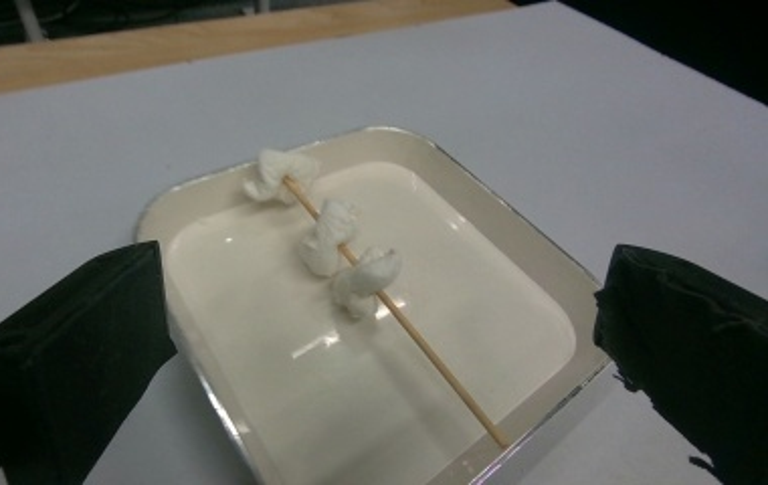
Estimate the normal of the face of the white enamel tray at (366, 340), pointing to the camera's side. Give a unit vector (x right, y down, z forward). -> (0.20, -0.65, -0.73)
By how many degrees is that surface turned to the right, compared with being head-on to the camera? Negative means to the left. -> 12
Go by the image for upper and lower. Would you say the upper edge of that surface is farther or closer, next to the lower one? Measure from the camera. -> Farther
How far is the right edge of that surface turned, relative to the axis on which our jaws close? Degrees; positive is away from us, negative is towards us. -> 7
